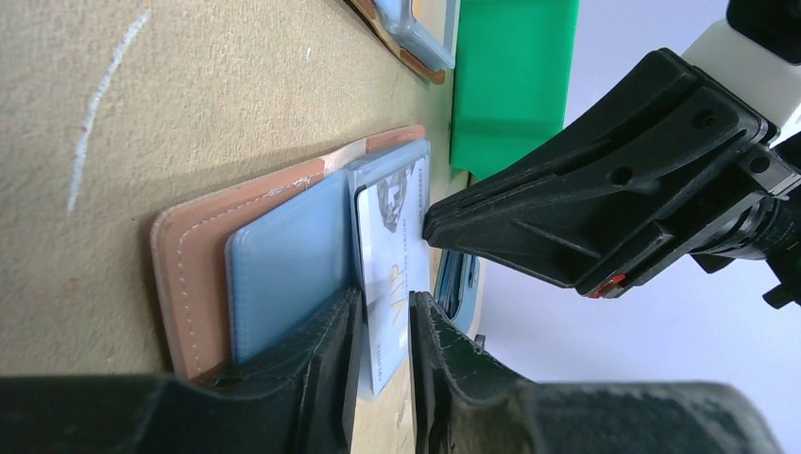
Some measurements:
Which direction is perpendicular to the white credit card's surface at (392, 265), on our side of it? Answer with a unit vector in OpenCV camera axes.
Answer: [0.89, 0.10, -0.44]
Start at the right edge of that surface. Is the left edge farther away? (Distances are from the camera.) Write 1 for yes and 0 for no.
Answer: 0
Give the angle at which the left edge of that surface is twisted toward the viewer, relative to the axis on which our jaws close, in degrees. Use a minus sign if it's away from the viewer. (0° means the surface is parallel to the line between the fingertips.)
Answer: 64
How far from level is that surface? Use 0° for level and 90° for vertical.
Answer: 7 degrees
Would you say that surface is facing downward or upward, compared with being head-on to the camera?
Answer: downward
